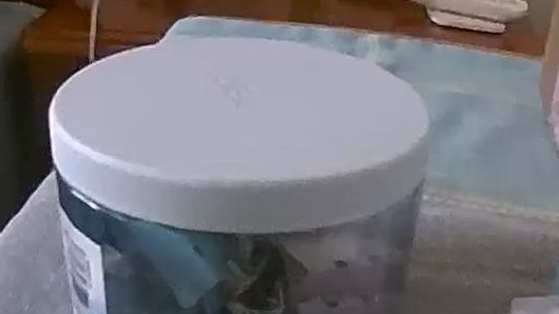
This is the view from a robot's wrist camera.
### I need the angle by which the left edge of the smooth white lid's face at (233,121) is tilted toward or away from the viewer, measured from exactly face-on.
Toward by 3 deg

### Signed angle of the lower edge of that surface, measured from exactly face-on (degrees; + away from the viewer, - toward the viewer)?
-65

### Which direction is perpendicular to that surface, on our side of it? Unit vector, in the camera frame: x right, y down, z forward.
x=0.06, y=-0.89, z=-0.46

